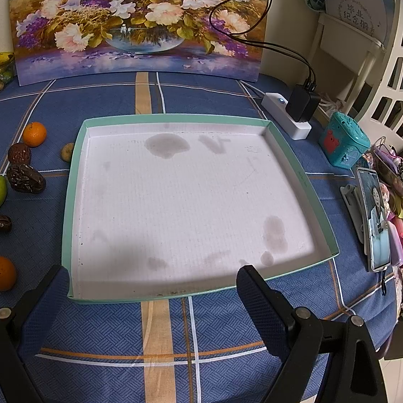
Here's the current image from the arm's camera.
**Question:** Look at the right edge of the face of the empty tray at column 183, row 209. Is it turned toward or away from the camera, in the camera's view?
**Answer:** away

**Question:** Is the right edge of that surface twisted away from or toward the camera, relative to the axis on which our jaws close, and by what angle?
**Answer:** 2° away

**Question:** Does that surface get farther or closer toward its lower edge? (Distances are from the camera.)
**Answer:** closer

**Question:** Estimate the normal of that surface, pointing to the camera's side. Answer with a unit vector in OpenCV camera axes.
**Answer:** x=0.22, y=-0.54, z=-0.81

